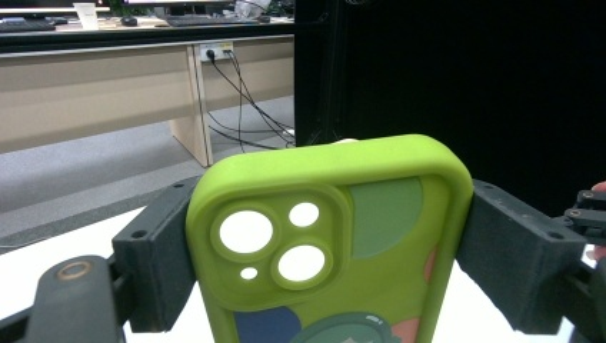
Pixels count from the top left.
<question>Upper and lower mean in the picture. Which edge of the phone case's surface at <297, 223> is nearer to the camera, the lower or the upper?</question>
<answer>Upper</answer>
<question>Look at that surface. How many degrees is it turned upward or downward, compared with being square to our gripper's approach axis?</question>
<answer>Down by 5°</answer>
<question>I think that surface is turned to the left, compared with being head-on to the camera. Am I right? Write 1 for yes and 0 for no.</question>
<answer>0</answer>
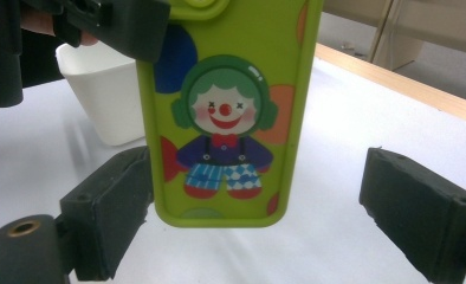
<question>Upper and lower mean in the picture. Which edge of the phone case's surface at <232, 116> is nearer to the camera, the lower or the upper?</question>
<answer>Upper</answer>
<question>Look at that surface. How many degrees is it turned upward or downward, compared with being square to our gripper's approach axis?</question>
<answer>Down by 5°</answer>
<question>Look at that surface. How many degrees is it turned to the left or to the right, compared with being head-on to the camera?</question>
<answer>Right by 2°</answer>
